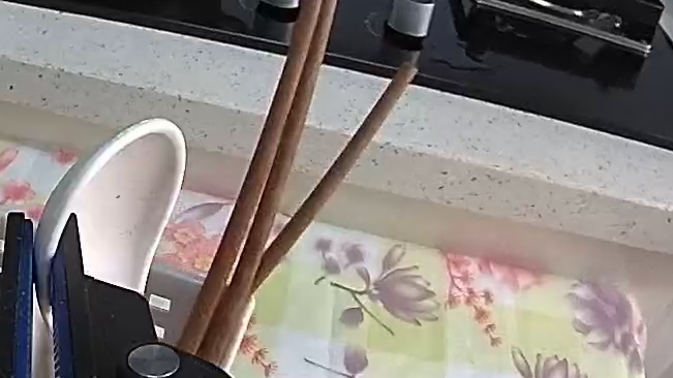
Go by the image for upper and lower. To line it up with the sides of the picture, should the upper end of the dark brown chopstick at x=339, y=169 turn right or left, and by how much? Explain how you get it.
Ends: upper x=415, y=57; lower x=256, y=277
Result: Turn it 36 degrees left
